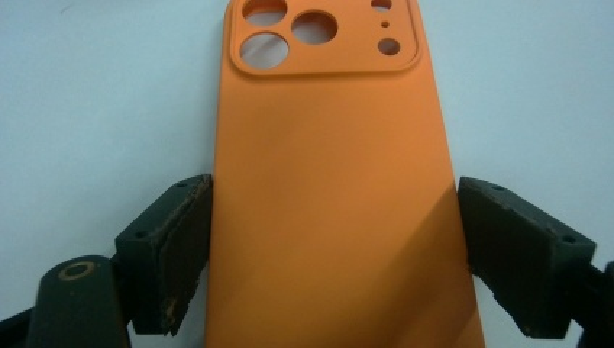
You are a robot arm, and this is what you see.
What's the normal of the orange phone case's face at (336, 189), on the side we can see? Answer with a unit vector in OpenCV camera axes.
x=0.03, y=-0.31, z=-0.95
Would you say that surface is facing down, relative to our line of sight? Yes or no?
no
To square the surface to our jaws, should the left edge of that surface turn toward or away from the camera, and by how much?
turn it 2° away from the camera
